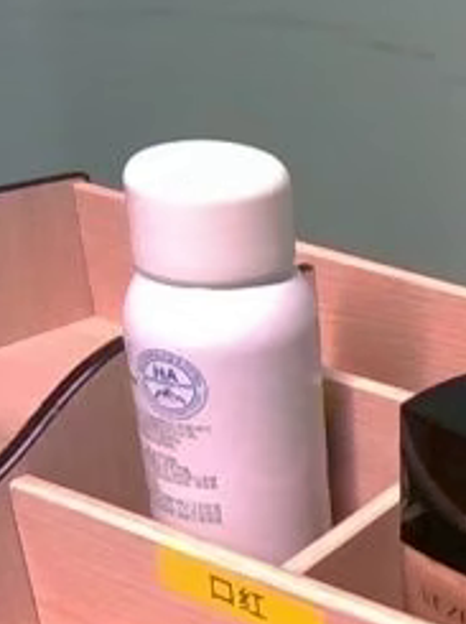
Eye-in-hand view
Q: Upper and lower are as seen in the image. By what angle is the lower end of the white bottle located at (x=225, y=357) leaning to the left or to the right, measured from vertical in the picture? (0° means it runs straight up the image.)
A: To the right by 8 degrees.
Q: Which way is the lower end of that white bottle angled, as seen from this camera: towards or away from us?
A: Away from us.
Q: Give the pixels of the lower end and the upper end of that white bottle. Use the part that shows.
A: (x=255, y=566) and (x=196, y=141)
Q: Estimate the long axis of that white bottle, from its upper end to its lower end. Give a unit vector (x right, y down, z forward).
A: (0.10, 0.96, 0.25)
